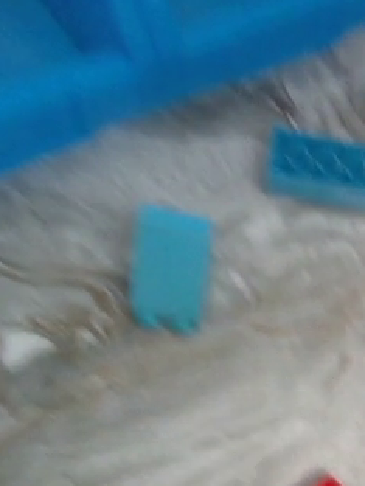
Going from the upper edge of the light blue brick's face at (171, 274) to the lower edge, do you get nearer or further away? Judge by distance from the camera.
Further away
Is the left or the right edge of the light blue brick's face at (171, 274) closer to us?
Right
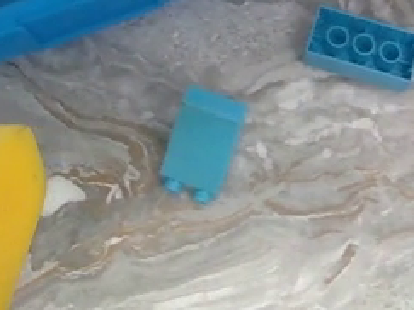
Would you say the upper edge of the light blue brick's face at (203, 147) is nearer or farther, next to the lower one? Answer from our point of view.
Nearer
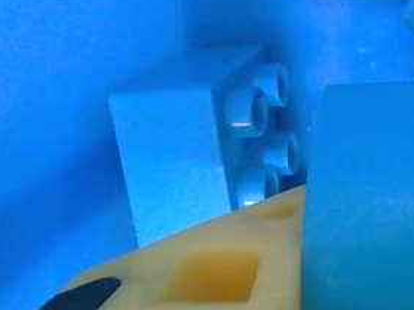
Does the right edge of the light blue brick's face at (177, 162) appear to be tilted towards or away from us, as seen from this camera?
Towards
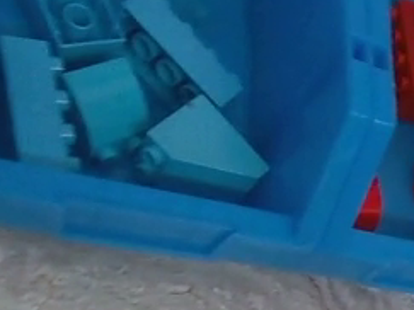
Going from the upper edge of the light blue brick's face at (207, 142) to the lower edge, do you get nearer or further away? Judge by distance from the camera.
Nearer
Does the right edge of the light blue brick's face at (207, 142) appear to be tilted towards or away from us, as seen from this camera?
Away
